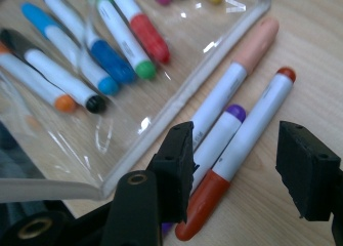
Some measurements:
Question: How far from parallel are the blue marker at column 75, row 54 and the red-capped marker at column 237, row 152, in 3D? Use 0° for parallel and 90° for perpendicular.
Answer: 82°

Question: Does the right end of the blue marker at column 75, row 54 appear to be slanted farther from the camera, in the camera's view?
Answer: no

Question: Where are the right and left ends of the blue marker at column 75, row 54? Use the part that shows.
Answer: column 114, row 93 and column 23, row 4

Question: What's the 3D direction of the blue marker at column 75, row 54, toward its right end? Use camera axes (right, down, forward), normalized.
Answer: x=0.66, y=0.64, z=-0.39

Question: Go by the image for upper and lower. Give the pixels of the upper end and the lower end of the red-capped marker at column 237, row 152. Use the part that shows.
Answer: column 292, row 69 and column 178, row 238

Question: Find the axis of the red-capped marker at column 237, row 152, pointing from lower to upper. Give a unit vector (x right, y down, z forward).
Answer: x=0.58, y=-0.81, z=0.01

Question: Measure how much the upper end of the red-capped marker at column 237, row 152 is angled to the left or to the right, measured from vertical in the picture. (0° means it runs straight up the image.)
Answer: 34° to the right

